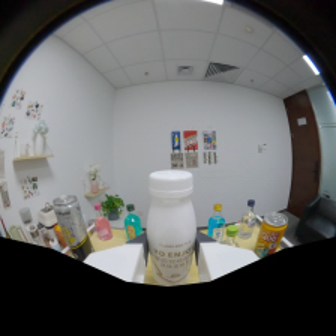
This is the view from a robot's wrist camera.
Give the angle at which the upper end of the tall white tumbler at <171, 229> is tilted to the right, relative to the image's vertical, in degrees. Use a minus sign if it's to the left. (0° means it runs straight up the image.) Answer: 1
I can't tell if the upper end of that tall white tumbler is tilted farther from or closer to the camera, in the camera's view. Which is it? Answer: closer
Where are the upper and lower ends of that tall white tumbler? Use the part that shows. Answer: <172, 170> and <170, 285>
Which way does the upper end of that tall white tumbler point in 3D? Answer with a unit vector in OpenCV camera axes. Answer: x=0.01, y=-1.00, z=-0.07
